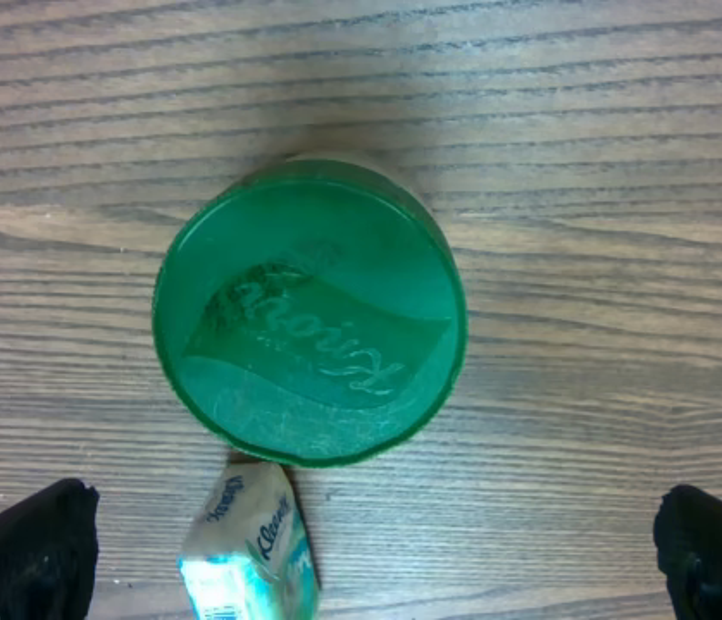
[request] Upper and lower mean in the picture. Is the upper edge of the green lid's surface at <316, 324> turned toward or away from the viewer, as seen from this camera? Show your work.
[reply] Normal (right, down, forward): [-0.01, 0.30, -0.95]
Result: Toward the viewer
